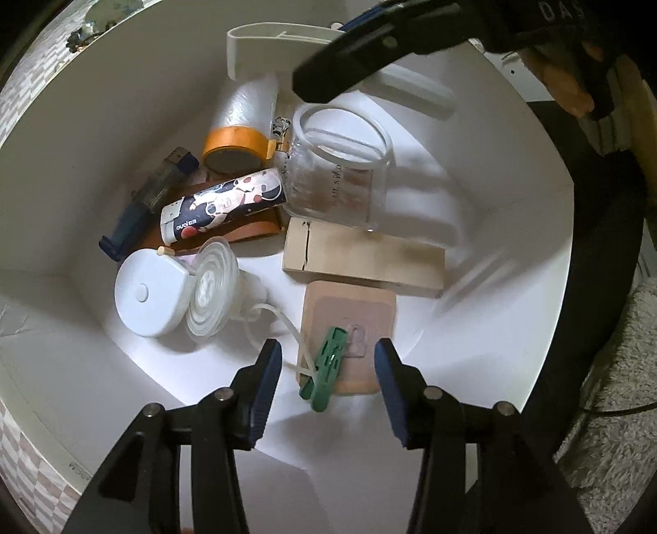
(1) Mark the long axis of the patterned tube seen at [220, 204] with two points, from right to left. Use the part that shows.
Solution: [282, 183] and [159, 231]
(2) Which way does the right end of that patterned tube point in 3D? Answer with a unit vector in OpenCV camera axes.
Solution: [0.93, -0.32, 0.17]
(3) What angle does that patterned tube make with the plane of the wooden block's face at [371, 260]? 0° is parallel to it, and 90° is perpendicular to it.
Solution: 8 degrees
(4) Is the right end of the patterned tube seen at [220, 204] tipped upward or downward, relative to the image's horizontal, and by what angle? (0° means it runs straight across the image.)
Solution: 21 degrees up
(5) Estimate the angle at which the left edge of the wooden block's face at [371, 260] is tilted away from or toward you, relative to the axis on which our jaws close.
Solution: 16 degrees toward
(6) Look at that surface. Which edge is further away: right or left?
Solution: right
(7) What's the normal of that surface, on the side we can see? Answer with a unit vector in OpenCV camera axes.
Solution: [0.30, -0.07, -0.95]
